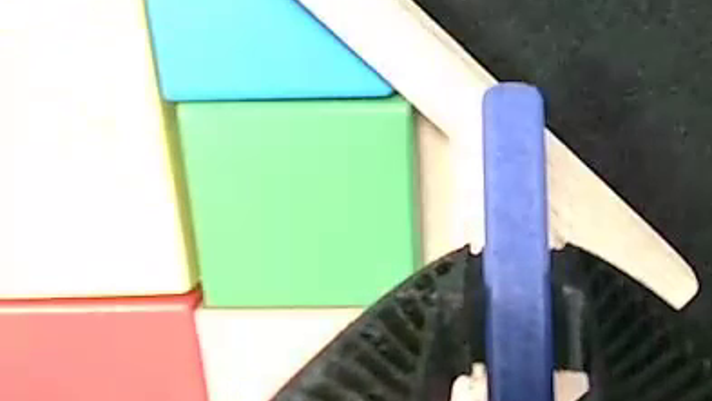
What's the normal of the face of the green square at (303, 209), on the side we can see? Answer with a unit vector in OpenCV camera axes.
[-0.16, 0.35, -0.92]
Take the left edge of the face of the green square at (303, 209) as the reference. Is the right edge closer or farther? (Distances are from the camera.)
closer
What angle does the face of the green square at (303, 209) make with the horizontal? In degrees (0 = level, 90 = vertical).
1°
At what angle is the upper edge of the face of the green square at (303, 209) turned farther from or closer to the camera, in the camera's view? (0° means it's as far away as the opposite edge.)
closer to the camera by 22°
